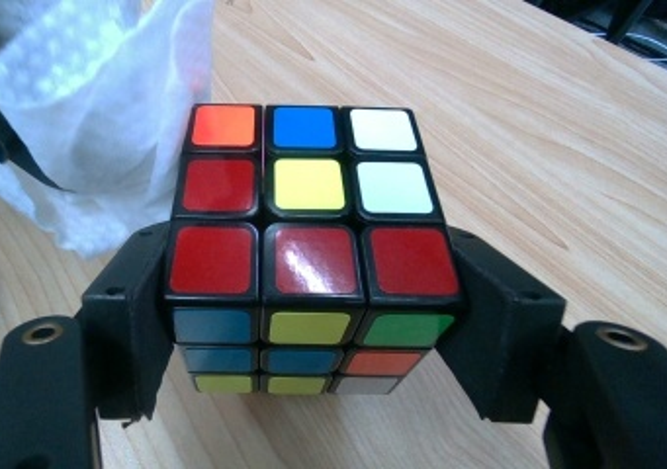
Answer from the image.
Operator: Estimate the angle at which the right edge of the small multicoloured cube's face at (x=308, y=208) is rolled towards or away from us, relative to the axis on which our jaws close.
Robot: 0°
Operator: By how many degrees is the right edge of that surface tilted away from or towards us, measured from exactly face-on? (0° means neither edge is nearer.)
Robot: 7° away
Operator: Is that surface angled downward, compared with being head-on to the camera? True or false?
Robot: false
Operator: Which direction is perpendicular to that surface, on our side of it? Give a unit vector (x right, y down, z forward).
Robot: [0.15, -0.53, -0.83]
